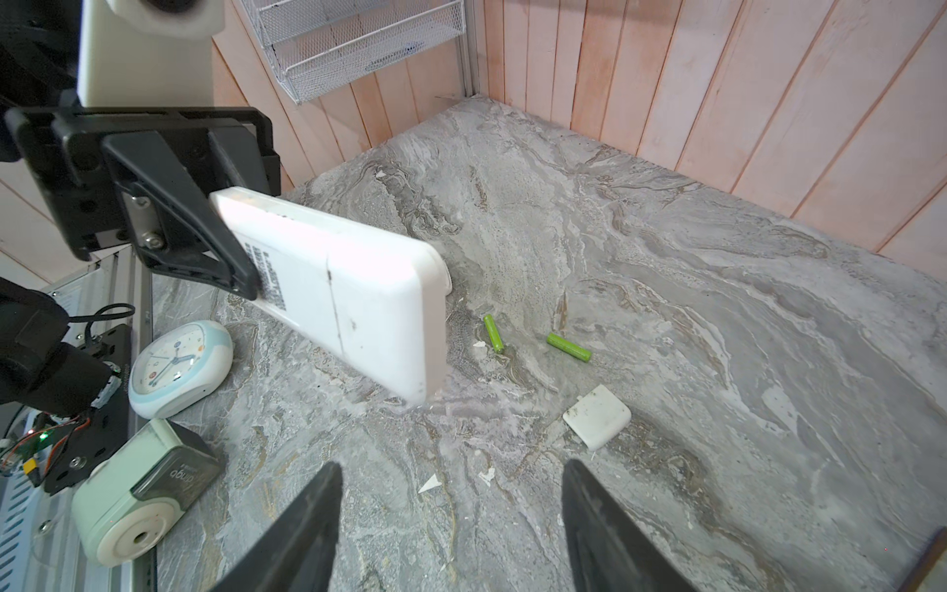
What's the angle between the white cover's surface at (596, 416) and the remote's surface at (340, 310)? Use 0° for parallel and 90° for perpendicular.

71 degrees.

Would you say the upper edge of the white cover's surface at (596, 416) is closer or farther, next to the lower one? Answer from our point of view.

Farther.

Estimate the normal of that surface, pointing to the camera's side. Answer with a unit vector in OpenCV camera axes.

(-0.16, -0.68, -0.71)

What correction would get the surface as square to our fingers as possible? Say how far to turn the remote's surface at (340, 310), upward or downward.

Turn it 3 degrees upward.

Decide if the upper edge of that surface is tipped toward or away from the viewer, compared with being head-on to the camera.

Toward the viewer.

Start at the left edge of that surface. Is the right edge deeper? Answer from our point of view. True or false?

False.

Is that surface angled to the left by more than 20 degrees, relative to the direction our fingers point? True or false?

True.

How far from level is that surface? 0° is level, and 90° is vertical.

68 degrees.

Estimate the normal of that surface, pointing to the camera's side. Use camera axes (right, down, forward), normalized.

(-0.51, 0.42, -0.75)

